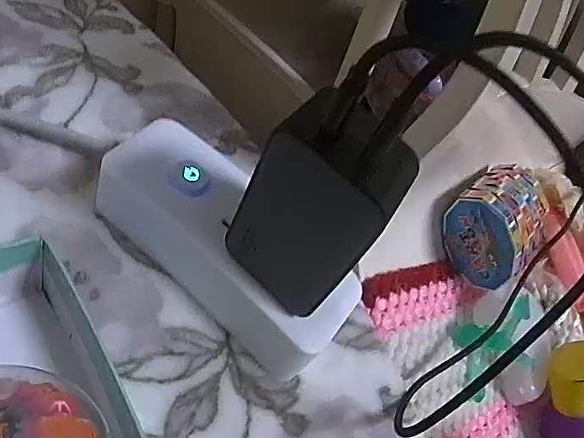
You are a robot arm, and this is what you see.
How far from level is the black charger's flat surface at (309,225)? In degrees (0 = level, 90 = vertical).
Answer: 86°
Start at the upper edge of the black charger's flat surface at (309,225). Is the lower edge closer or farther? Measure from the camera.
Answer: farther
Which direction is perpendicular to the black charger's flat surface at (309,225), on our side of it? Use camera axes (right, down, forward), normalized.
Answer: (-0.48, 0.53, -0.70)
